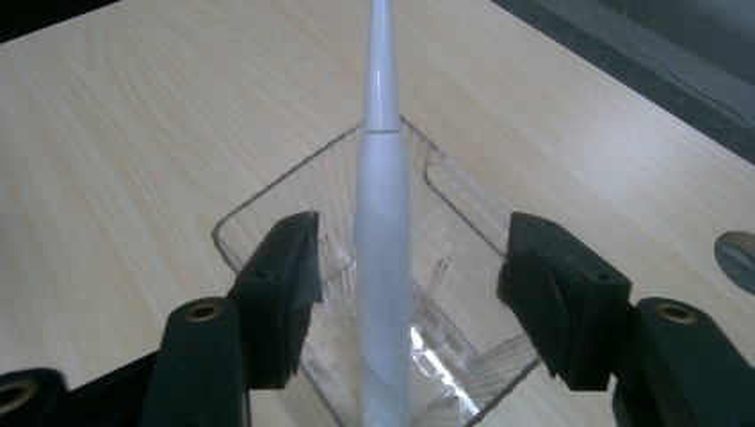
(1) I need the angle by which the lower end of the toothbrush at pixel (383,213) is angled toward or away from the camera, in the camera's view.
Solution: away from the camera by 13 degrees
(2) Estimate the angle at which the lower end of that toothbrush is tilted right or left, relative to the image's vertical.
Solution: 0 degrees
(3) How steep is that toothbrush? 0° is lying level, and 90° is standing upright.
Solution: 39 degrees
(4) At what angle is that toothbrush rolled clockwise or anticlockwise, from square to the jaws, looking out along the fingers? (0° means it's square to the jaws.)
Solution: anticlockwise by 1 degree
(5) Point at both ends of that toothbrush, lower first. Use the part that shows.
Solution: (384,426) and (381,0)
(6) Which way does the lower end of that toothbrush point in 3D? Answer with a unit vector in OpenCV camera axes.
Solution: x=0.01, y=0.98, z=0.17
